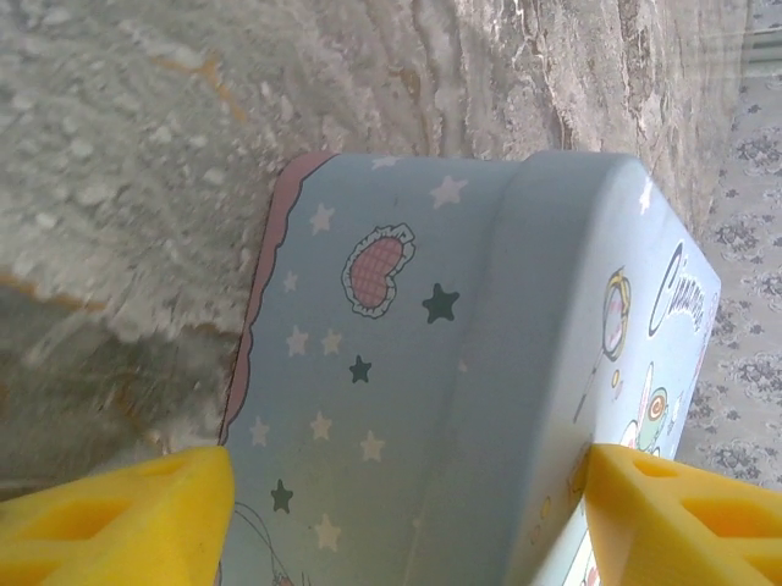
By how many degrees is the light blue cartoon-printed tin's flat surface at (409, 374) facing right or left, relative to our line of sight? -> Left by 33°.
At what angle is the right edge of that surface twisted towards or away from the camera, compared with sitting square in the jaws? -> Towards by 34°.
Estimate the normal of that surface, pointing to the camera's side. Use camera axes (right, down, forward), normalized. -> x=-0.58, y=-0.12, z=-0.81
